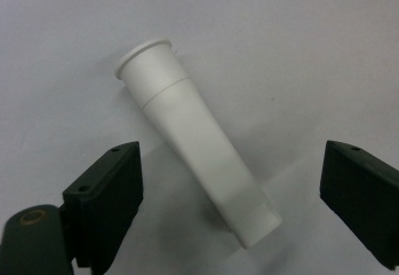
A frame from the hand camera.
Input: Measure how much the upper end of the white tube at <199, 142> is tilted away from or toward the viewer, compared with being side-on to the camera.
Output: 2 deg toward.
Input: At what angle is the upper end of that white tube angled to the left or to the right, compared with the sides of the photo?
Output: 35 deg left.
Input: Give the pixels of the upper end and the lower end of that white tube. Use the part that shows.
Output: <134, 48> and <265, 236>
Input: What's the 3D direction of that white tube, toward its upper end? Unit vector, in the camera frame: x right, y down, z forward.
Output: [-0.57, -0.82, -0.02]
